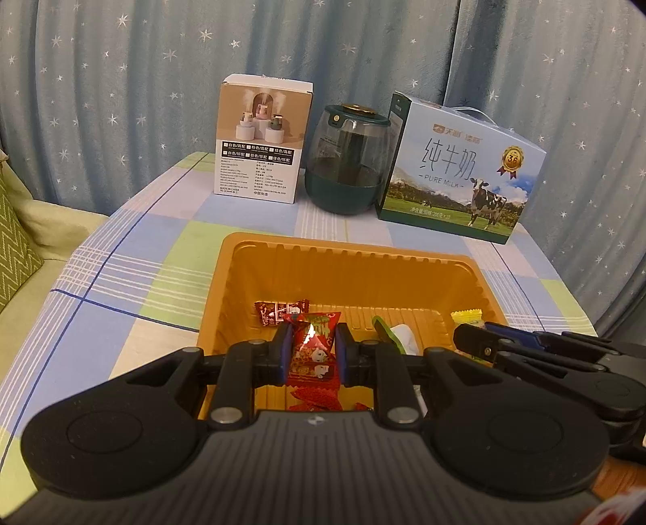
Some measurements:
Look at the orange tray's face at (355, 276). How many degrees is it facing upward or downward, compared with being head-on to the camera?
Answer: 33° downward
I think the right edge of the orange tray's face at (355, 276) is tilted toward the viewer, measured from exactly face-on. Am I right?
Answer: no
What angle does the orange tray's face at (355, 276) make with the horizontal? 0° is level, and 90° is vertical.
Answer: 79°
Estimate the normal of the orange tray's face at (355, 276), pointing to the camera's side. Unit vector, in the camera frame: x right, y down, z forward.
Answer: (0.10, 0.49, -0.87)
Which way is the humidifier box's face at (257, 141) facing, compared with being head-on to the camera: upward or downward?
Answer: downward
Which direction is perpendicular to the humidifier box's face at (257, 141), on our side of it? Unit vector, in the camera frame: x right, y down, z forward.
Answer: (0.04, 0.61, -0.79)
